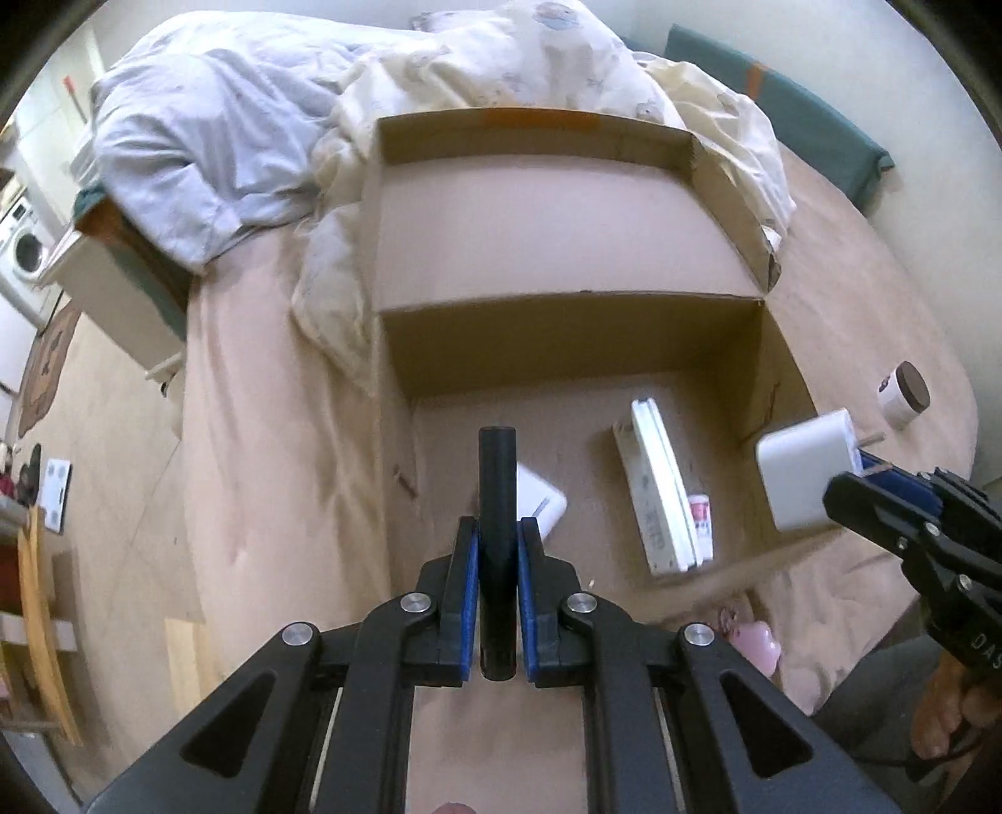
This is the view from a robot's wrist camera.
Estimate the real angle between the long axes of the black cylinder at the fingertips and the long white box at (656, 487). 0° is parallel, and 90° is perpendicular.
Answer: 18 degrees
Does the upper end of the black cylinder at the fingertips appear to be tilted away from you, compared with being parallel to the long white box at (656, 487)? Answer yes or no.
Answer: no
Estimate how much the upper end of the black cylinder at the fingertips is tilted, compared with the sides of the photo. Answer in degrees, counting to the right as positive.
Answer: 0
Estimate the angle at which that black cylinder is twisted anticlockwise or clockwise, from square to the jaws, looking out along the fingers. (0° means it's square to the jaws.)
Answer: 0 degrees
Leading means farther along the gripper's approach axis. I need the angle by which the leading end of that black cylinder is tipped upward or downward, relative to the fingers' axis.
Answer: up by 69 degrees
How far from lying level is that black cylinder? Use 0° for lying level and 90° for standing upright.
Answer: 17 degrees
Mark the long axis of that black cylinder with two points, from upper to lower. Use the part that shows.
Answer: (498, 426) and (497, 680)
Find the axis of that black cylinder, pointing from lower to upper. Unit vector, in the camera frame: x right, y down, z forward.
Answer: (0.00, -0.99, 0.14)
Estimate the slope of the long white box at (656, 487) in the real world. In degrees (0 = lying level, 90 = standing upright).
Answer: 1 degree
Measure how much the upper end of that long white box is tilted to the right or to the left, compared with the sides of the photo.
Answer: left by 14 degrees
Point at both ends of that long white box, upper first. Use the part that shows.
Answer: (632, 400) and (676, 574)
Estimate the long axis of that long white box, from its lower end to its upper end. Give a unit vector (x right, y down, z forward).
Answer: (-0.16, -0.90, 0.40)
